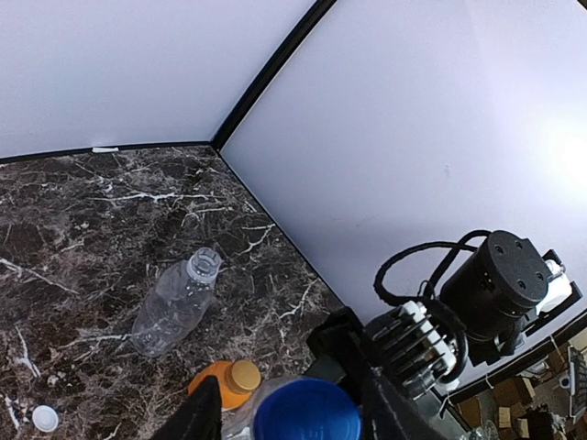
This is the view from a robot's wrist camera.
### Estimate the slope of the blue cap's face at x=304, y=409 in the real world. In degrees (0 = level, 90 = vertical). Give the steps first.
Normal (right, down, forward): x=0.15, y=-0.67, z=-0.72
Up: x=0.61, y=-0.63, z=-0.49
Result: 30°

